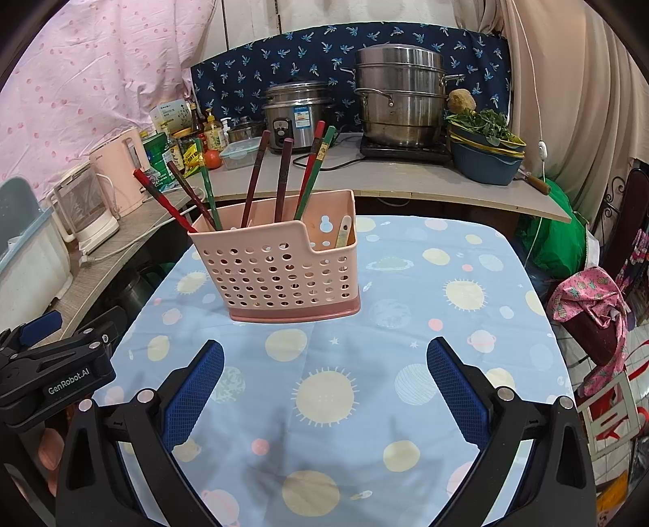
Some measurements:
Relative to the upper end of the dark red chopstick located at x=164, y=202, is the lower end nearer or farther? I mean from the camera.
Farther.
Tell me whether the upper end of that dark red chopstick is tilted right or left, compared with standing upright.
Left.
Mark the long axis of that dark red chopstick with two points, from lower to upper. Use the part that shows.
x=195, y=233 and x=135, y=170
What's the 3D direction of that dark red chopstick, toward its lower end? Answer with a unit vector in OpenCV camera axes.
(0.29, 0.51, 0.81)
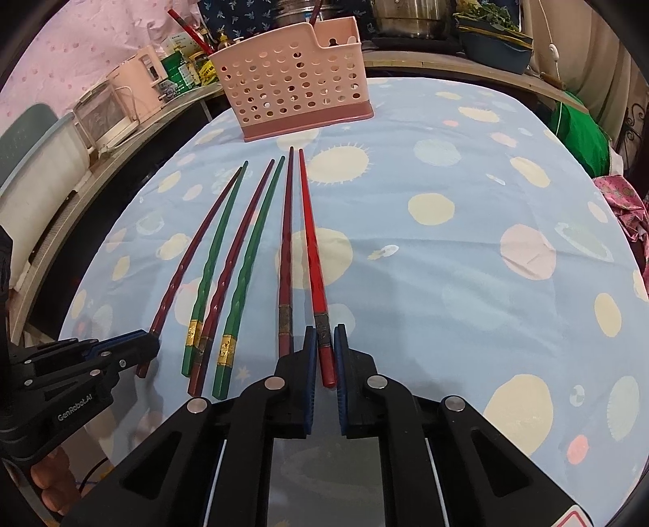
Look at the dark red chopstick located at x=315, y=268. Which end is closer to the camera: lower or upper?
The lower end.
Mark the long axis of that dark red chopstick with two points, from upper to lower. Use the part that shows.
x=300, y=148 and x=331, y=387
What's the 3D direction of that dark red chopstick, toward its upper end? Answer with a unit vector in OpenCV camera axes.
(-0.12, -0.77, 0.62)
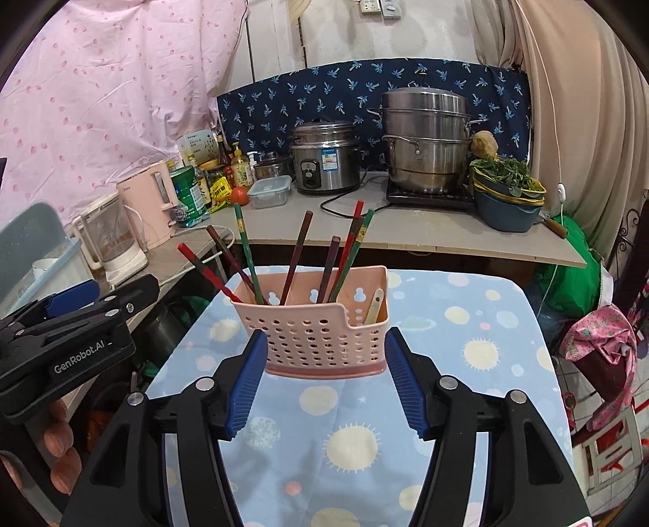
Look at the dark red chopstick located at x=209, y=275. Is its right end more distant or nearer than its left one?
More distant.
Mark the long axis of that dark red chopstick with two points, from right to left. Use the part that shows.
x=241, y=304 and x=179, y=244
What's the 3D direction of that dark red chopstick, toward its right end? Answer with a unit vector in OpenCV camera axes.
(0.32, 0.61, 0.73)
